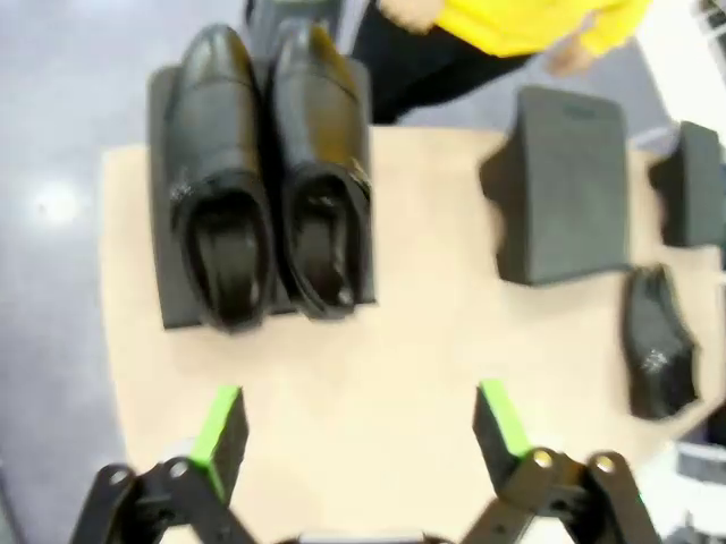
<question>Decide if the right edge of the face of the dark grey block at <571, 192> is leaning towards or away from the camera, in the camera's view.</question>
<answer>Away from the camera.</answer>
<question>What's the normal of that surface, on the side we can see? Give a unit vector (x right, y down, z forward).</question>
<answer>x=0.29, y=0.13, z=-0.95</answer>
